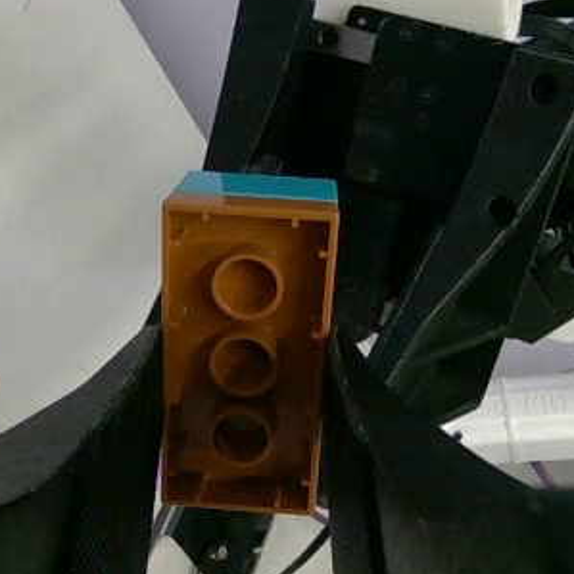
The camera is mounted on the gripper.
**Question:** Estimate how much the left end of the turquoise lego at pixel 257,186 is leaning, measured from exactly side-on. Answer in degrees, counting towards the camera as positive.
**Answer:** -5

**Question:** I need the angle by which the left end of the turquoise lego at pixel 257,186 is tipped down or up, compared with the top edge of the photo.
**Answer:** 4° up

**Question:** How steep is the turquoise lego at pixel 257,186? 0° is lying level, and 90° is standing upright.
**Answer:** 57°

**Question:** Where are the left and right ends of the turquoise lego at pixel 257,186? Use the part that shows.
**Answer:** 176,180 and 337,191

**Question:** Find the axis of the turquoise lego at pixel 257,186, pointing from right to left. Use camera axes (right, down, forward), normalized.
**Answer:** (-1.00, -0.07, 0.04)

